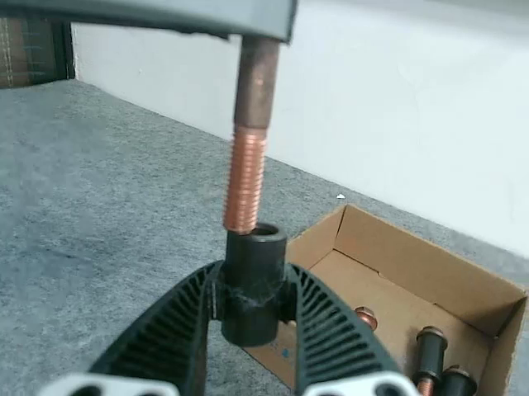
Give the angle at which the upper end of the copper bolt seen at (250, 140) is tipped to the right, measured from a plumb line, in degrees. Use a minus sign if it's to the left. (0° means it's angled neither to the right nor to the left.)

-1

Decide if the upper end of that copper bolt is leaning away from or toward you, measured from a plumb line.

away from me

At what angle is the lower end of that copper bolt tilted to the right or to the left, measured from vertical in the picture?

6 deg to the left

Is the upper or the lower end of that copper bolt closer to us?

the upper end

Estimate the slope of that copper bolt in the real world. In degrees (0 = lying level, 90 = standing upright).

81 deg

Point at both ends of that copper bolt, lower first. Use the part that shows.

(240, 234) and (261, 37)

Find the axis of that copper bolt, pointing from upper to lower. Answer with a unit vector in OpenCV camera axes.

(-0.12, 0.93, 0.35)

